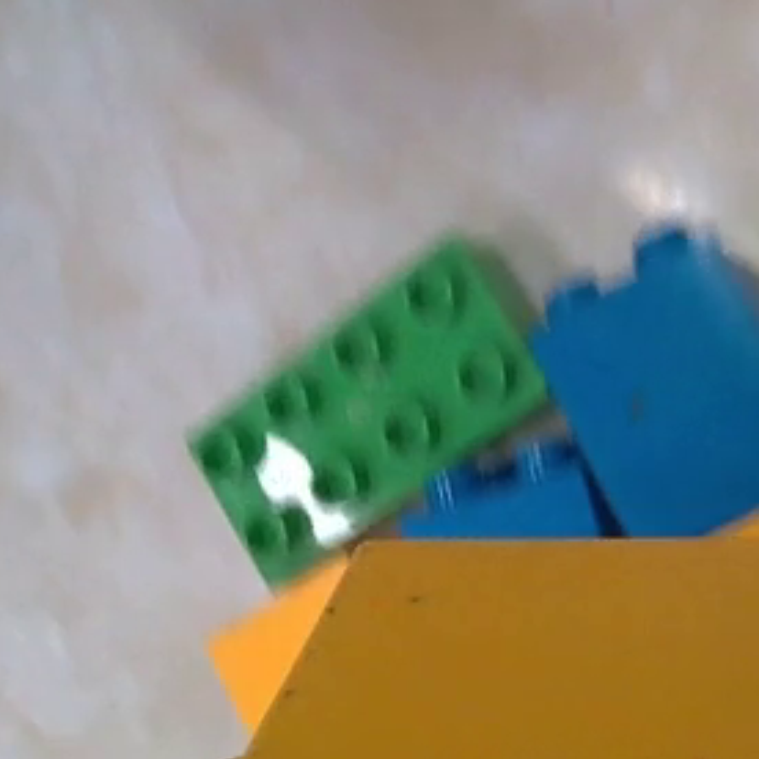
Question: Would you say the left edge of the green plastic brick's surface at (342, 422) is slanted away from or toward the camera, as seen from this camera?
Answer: Away.

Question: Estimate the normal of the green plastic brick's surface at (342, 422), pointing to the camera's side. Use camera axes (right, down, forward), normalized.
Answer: [-0.52, -0.01, -0.86]

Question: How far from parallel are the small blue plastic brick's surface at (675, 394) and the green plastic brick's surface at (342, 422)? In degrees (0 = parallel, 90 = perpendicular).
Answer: 4°.

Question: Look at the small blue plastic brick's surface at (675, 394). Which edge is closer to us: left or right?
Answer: Right.

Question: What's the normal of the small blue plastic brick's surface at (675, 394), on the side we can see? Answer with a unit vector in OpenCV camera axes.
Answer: [-0.46, 0.01, -0.89]

